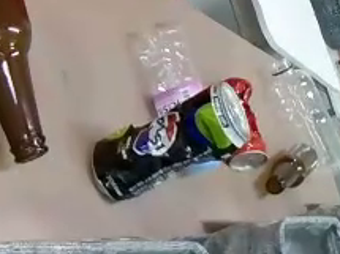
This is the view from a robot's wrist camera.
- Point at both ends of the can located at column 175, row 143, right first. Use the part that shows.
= column 256, row 106 and column 95, row 180
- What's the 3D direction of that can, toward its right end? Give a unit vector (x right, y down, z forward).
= (0.86, -0.39, -0.32)
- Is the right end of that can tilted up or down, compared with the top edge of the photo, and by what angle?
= 25° up
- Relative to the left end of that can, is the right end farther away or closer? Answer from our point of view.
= Closer
